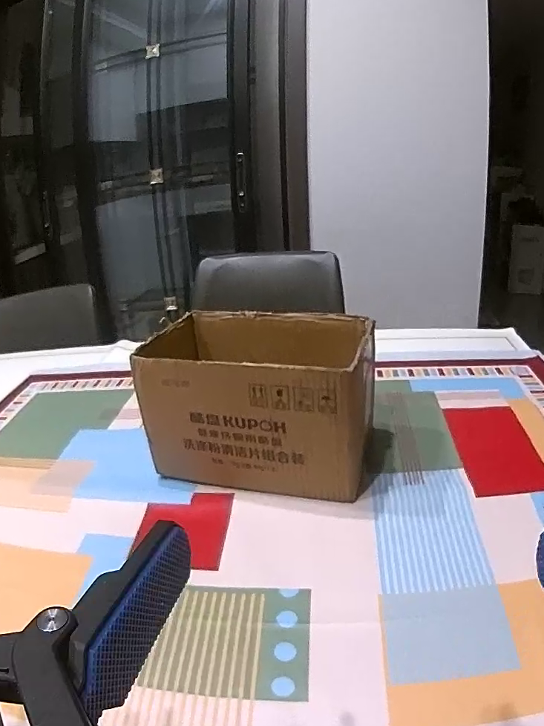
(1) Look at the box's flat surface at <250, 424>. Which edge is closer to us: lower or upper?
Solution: The upper edge.
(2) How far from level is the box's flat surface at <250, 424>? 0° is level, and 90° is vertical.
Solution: 90 degrees.
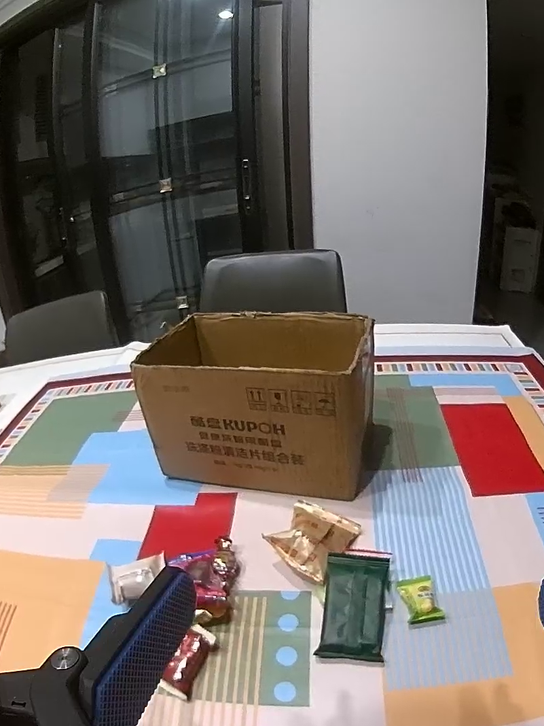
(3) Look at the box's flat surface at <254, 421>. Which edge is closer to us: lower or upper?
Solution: The upper edge.
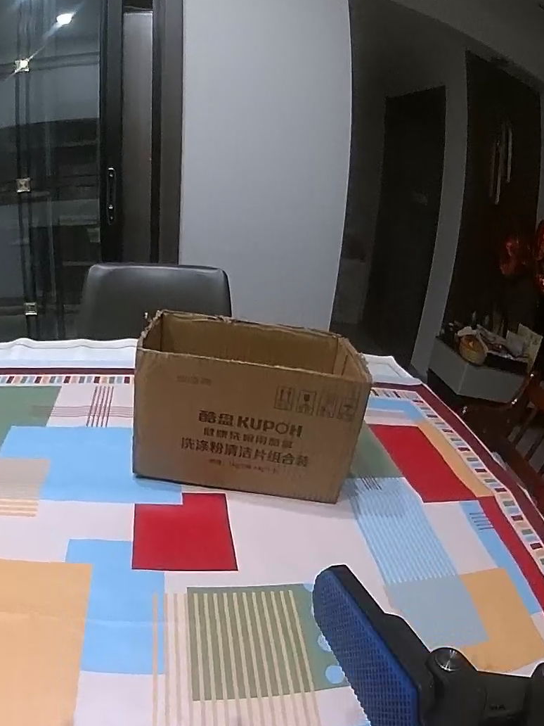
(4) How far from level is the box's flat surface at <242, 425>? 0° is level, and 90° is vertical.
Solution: 90 degrees.
